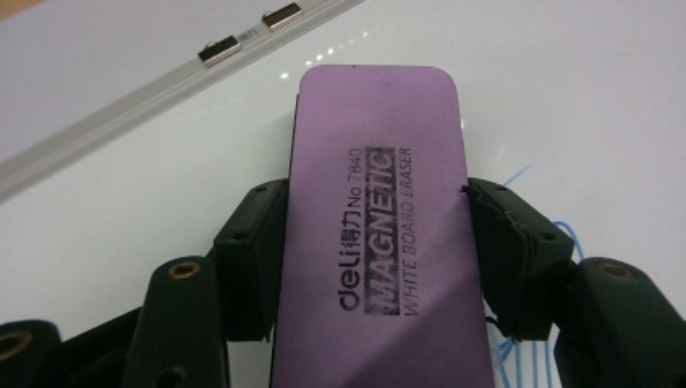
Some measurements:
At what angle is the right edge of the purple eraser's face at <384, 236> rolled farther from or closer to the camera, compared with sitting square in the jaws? closer to the camera by 1 deg
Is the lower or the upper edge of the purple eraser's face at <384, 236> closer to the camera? the lower edge
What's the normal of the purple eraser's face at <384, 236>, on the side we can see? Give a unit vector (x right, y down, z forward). [-0.02, -0.38, -0.92]
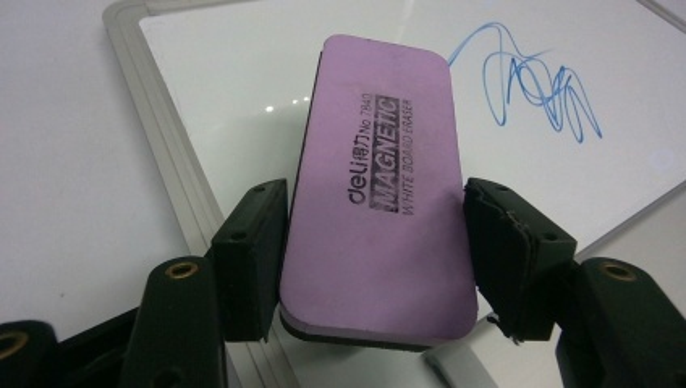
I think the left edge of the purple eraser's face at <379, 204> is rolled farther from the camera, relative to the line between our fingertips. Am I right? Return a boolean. false
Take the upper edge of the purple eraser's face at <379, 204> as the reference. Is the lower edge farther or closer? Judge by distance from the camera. closer
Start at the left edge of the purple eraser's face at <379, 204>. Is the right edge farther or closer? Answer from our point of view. farther
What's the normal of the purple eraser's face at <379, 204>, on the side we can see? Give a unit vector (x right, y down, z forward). [0.15, -0.47, -0.87]
